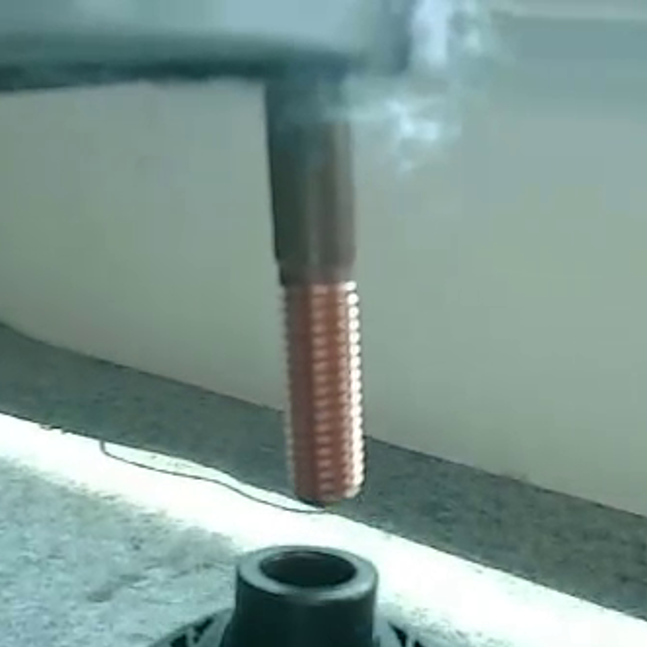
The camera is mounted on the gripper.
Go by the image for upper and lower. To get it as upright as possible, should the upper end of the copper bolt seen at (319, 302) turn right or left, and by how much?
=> Turn it 5 deg right.
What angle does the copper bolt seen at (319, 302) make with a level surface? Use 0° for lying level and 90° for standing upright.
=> 71 deg.
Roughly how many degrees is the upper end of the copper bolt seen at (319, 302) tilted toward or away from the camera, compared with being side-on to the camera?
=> 3 deg away from the camera.
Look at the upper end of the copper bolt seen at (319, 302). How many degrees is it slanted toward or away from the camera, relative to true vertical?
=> 18 deg away from the camera.
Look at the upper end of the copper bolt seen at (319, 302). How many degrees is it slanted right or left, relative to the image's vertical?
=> 3 deg left.
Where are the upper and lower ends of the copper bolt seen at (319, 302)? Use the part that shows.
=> (309, 79) and (327, 503)
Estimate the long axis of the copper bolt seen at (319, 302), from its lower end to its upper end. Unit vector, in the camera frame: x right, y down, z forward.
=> x=-0.04, y=-1.00, z=0.03
